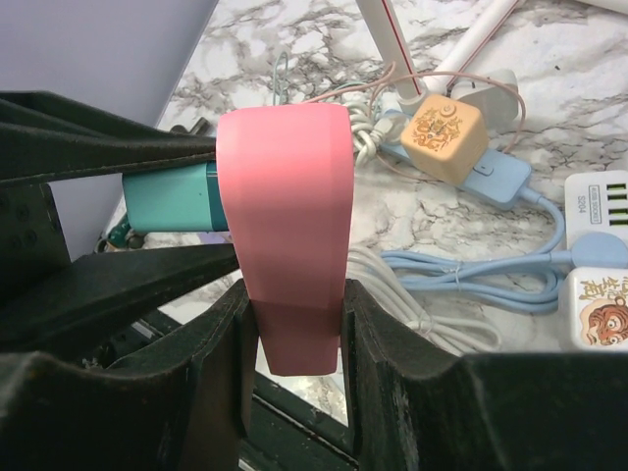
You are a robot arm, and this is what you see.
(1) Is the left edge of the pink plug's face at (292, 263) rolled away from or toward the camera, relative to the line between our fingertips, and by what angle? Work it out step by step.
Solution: Normal (right, down, forward): (0.04, 0.77, -0.63)
Line between the fingertips: (1.00, -0.01, -0.01)
Result: 2 degrees toward
